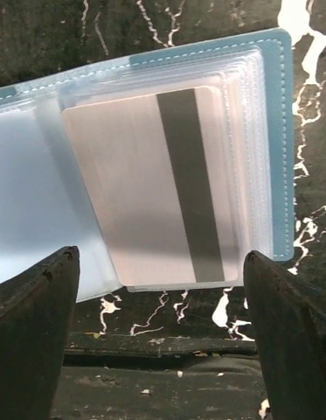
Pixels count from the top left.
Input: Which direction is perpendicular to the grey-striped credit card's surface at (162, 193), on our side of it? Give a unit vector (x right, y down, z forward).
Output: (-0.08, 0.54, -0.84)
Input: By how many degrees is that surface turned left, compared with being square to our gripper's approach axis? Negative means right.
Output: 4
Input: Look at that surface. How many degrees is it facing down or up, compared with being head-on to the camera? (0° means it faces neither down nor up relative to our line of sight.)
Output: down by 31 deg
